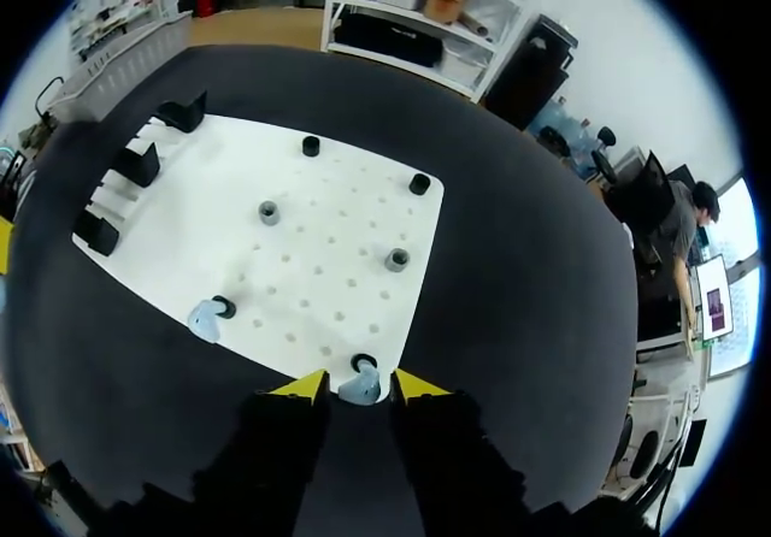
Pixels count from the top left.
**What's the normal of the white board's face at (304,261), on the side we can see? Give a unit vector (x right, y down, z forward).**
x=0.24, y=-0.30, z=-0.92

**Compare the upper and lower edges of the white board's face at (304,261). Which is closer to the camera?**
Lower

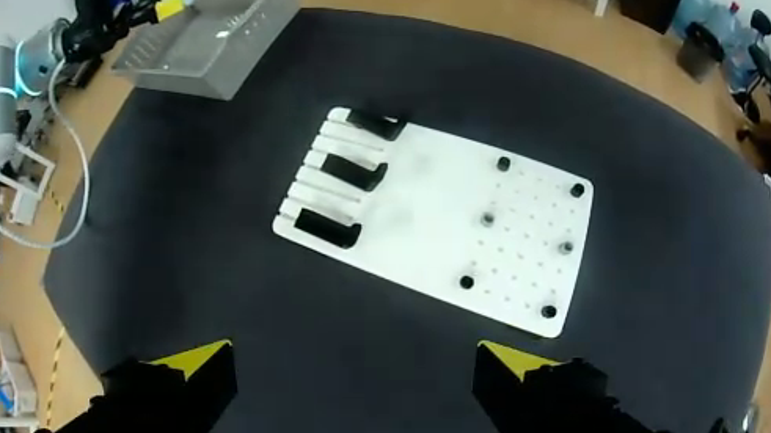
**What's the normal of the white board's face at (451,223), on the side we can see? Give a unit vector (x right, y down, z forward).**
x=-0.16, y=-0.32, z=-0.94

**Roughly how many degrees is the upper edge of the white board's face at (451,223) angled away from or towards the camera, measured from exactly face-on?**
Away by 17°

